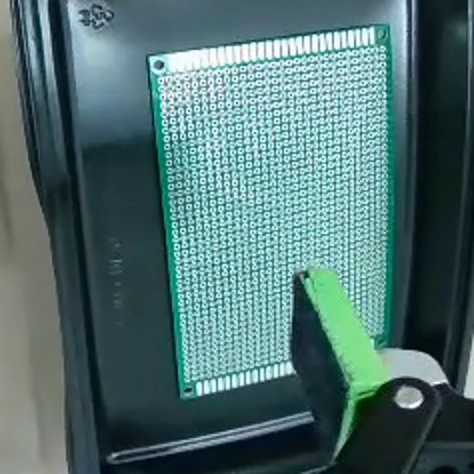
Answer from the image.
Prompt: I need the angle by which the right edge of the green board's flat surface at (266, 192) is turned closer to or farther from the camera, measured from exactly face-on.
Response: 22° farther

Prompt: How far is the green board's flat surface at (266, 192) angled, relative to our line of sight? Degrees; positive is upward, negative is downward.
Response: -20

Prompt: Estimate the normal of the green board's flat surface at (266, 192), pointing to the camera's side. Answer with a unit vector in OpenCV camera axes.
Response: (0.31, 0.38, -0.87)

